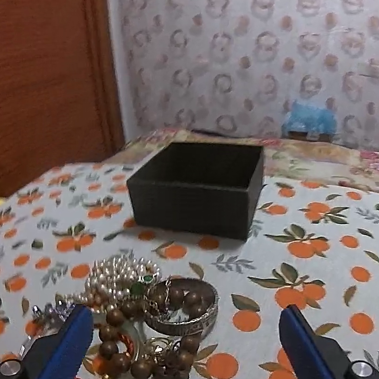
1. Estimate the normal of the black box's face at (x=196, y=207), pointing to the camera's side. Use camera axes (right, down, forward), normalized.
x=-0.34, y=0.48, z=-0.81
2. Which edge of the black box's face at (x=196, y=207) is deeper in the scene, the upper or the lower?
lower
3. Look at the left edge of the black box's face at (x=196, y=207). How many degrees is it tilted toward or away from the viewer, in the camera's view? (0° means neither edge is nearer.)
away by 22°
